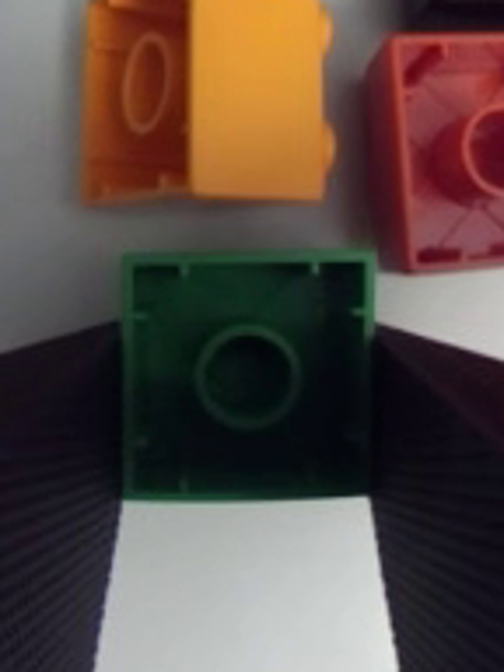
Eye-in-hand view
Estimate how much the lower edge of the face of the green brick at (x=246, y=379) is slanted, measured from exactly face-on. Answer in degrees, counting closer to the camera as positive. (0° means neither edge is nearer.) -12
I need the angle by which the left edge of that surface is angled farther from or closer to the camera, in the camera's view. 1° farther
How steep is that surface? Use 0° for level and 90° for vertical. 5°
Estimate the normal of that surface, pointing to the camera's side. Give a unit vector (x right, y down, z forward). (-0.01, 0.16, -0.99)
